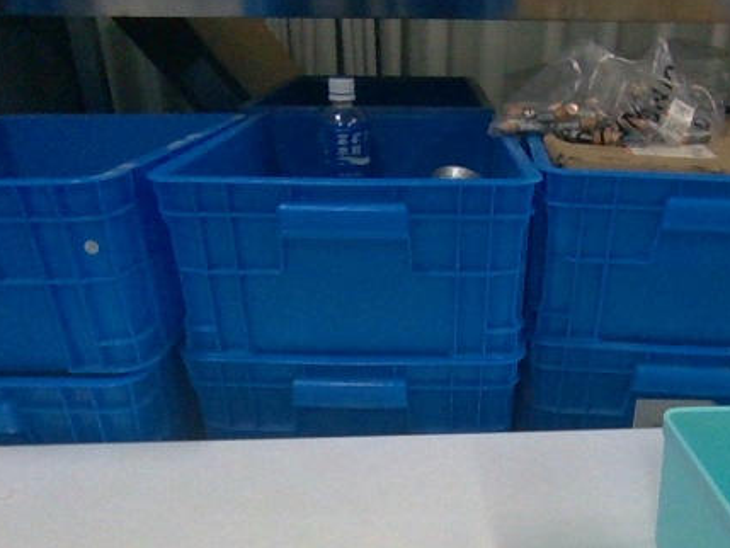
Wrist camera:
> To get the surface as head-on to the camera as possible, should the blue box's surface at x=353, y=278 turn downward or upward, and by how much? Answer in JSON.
{"turn": "up", "degrees": 22}
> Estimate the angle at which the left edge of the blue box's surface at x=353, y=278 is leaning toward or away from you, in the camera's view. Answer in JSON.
{"direction": "away", "degrees": 6}
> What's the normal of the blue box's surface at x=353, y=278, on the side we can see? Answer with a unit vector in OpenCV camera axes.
(-0.08, 0.37, -0.93)
